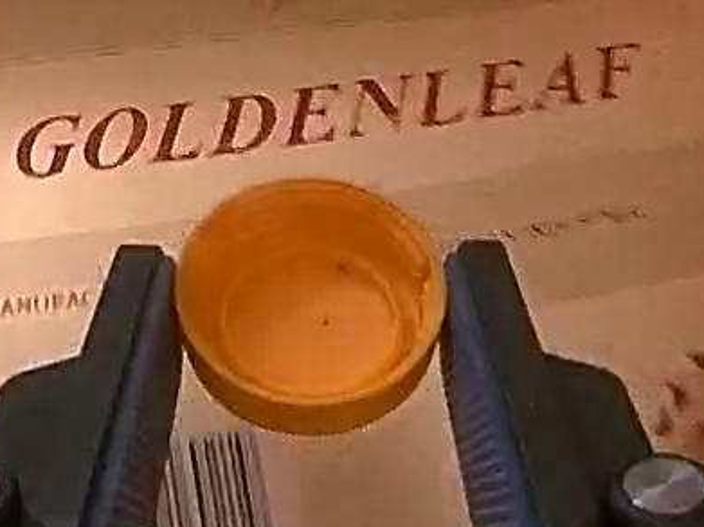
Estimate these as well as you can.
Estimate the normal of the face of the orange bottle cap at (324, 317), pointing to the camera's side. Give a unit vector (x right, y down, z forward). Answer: [0.06, -0.25, -0.97]
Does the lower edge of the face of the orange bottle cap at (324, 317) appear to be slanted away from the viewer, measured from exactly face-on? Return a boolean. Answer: false
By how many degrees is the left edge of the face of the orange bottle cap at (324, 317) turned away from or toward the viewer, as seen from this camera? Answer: toward by 2°
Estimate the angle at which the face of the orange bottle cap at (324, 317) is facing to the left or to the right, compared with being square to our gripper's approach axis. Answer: right by 1°
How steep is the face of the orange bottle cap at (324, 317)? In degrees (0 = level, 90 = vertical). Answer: 7°
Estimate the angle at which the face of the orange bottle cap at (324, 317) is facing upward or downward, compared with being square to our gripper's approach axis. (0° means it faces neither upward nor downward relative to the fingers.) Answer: up by 44°
